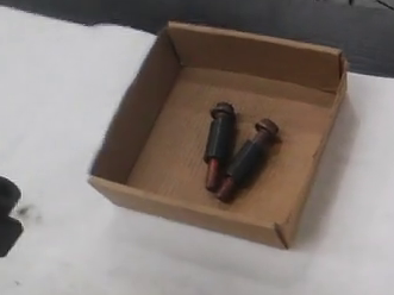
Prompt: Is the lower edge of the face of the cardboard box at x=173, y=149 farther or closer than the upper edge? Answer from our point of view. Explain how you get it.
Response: Normal (right, down, forward): x=-0.30, y=-0.54, z=-0.79
Result: closer

